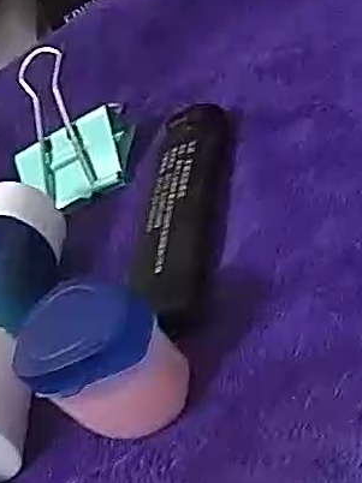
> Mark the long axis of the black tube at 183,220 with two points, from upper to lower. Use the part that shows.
210,104 and 165,338
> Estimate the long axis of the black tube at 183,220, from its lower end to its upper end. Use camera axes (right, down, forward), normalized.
(0.12, -0.73, 0.68)
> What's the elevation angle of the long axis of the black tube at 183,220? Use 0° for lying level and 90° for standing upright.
0°
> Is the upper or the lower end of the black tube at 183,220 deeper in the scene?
upper
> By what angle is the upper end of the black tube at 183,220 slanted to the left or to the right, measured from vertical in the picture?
right by 11°
